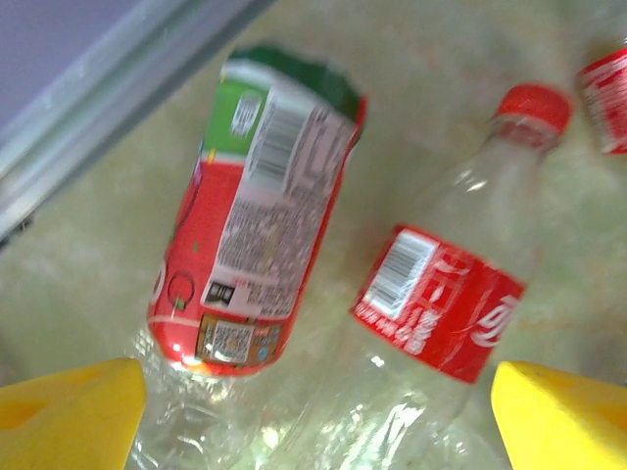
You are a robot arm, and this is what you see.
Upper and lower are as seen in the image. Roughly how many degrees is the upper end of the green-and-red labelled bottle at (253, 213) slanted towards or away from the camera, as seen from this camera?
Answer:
4° towards
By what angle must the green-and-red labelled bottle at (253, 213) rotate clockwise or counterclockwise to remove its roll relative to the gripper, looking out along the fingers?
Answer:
turn it 20° counterclockwise
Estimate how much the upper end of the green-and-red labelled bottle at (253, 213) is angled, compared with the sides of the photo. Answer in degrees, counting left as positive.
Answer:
-18
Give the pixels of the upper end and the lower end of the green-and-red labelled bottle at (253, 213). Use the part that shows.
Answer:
(304, 55) and (202, 371)
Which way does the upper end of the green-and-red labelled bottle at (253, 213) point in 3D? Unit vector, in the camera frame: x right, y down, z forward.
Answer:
x=0.32, y=-0.95, z=-0.07
